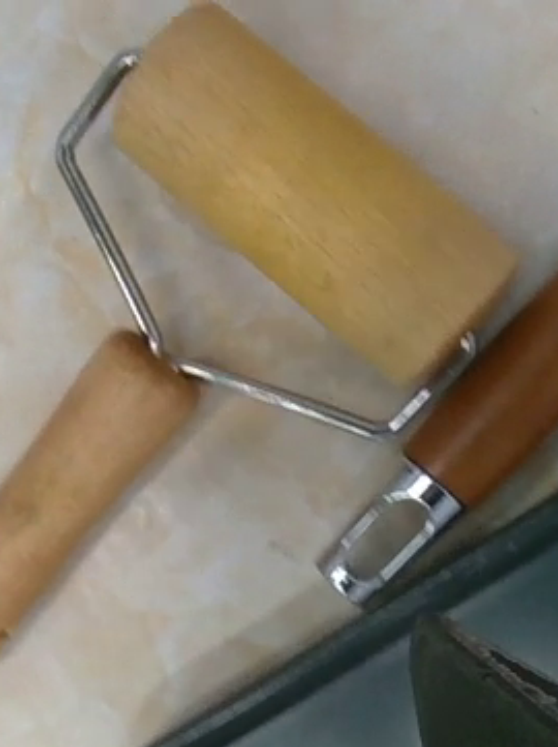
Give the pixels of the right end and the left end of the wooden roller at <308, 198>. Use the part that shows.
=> <464, 339> and <143, 50>
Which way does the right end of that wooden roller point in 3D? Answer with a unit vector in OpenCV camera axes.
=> (0.74, 0.67, -0.06)
